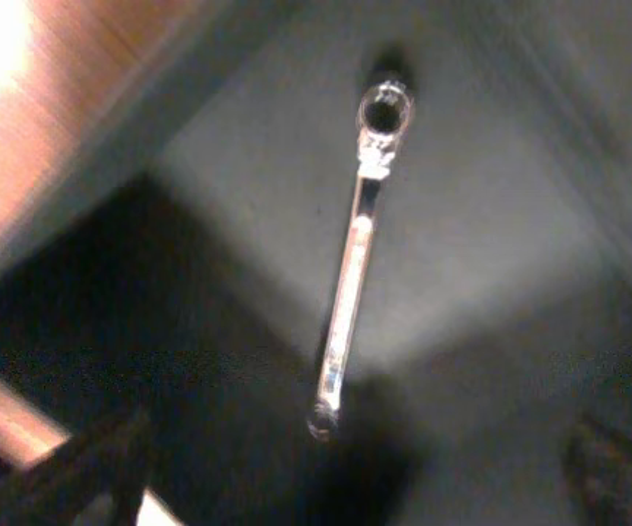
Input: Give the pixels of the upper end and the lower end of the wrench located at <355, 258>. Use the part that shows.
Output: <390, 76> and <319, 440>
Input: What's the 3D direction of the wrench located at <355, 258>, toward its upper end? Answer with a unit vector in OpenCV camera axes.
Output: [0.13, -0.86, -0.50]
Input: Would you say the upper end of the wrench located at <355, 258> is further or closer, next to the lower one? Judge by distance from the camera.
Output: Closer.
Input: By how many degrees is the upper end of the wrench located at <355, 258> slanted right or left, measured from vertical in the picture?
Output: 11 degrees right.
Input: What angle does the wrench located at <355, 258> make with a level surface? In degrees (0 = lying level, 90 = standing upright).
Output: 3 degrees.
